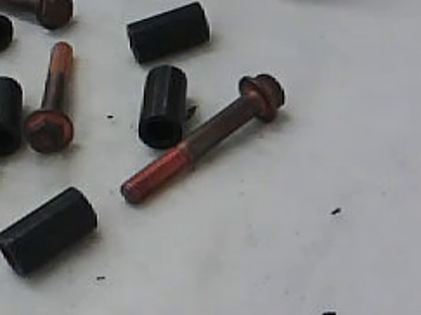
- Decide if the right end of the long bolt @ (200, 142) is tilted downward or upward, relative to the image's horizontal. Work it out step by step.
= Ends: right (279, 83); left (125, 199)
Result: up
